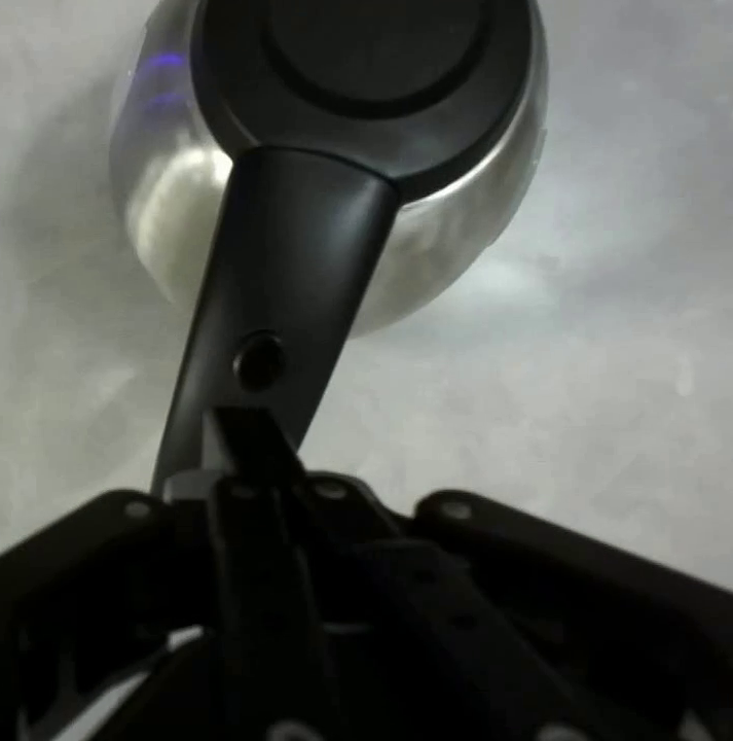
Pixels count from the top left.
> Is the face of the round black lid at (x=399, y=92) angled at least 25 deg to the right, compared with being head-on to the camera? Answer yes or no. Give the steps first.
Normal (right, down, forward): x=0.25, y=-0.04, z=-0.97
Result: no
